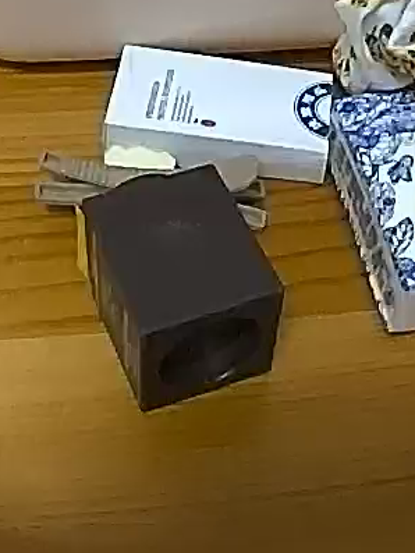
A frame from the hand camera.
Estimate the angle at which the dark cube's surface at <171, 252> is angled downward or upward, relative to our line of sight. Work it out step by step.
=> Normal (right, down, forward): x=0.02, y=-0.61, z=-0.80
Result: 39 degrees upward
